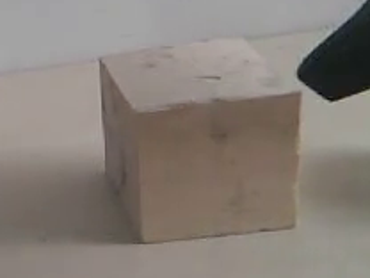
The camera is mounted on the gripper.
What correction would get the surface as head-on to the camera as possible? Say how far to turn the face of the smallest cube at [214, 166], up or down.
turn it up by 35°
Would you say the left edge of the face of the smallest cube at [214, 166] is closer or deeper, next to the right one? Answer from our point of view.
closer
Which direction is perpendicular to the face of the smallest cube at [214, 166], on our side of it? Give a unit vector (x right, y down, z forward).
[0.23, 0.53, -0.82]
